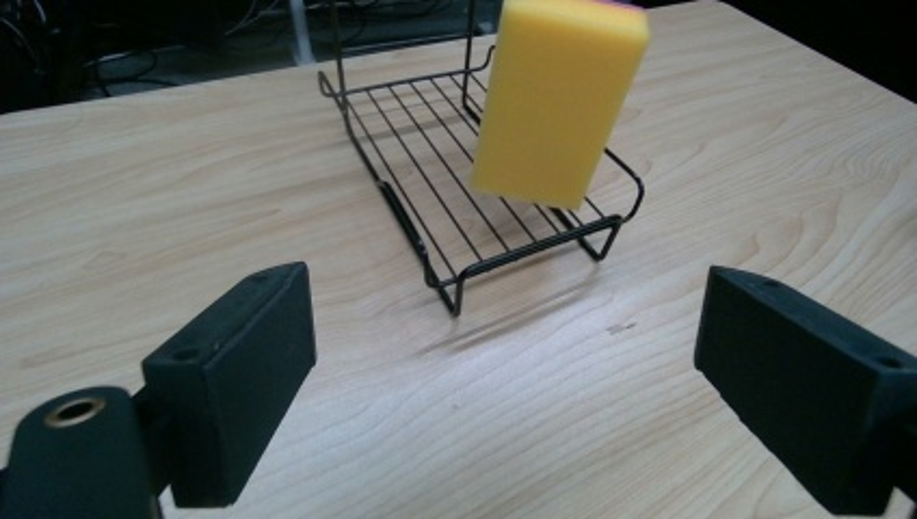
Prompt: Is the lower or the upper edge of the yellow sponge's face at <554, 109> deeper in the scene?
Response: the lower edge

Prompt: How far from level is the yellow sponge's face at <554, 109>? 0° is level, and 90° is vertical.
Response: 87 deg

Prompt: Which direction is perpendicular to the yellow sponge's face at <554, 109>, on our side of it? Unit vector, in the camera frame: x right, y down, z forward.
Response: (-0.11, 0.72, -0.68)

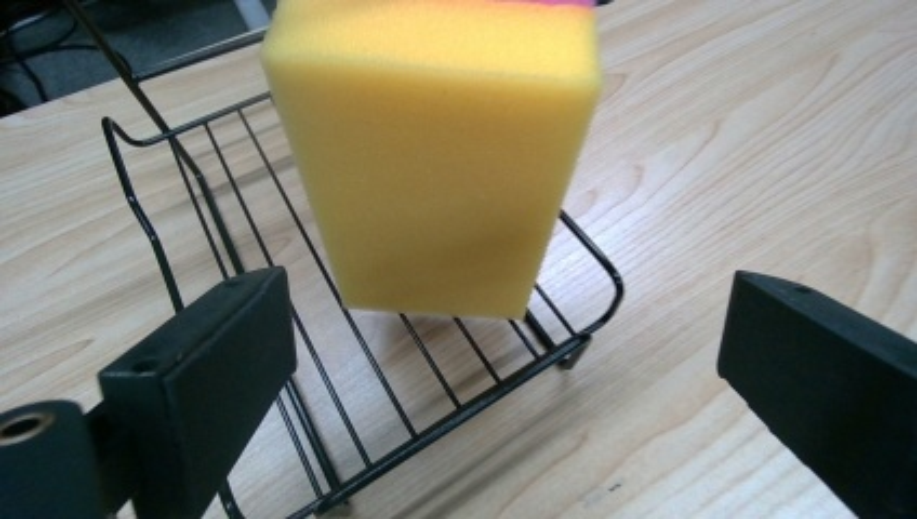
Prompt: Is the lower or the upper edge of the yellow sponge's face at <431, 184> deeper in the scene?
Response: the lower edge

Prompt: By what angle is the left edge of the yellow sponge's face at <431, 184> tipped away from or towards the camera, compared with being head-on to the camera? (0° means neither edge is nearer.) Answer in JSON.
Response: {"direction": "away", "degrees": 5}

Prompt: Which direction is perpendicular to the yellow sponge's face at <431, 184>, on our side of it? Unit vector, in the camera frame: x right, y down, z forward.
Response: (-0.03, 0.84, -0.55)

